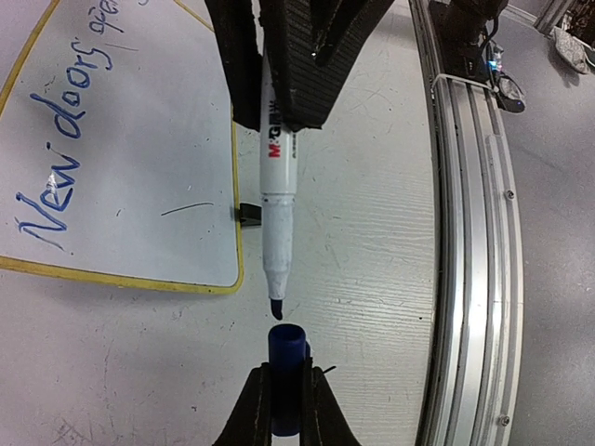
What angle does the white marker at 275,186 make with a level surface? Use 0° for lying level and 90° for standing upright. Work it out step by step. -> Ends: lower 282,319; upper 270,53
Axis, upper to lower (right, down, forward): x=0.03, y=0.98, z=0.21
Up: x=0.03, y=-0.33, z=-0.94
Result: 32 degrees.
